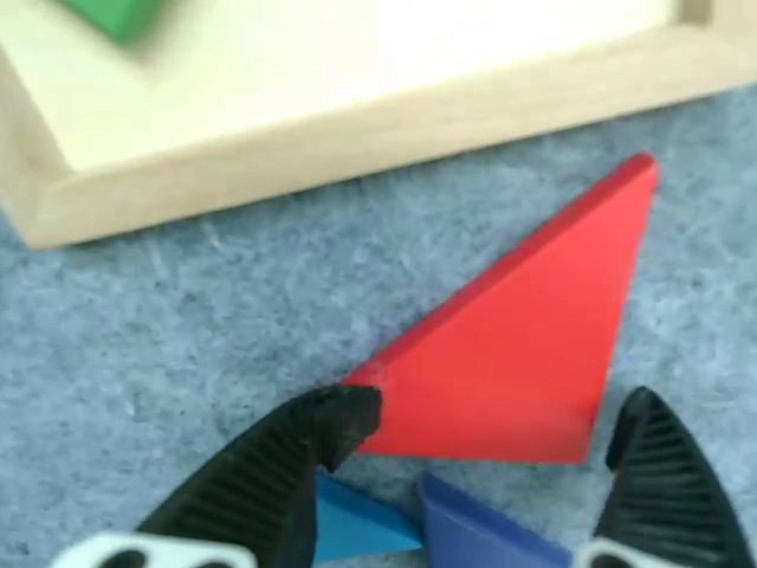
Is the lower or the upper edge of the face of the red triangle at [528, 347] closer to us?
the upper edge
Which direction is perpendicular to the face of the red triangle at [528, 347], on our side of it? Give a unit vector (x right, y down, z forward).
x=0.02, y=0.54, z=-0.84
